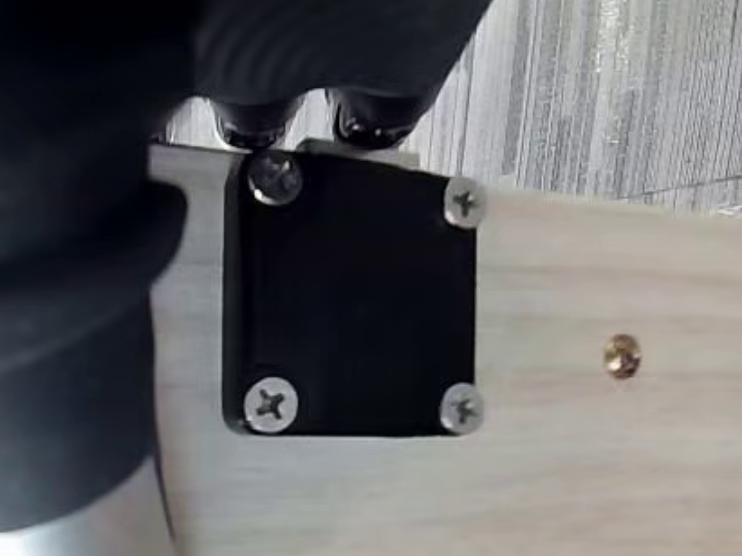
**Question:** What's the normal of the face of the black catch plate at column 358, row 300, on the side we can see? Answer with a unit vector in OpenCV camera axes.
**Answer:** (0.53, -0.17, -0.83)

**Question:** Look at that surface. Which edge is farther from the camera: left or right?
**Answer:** the right edge

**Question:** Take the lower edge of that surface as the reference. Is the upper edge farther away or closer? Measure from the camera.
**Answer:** farther away

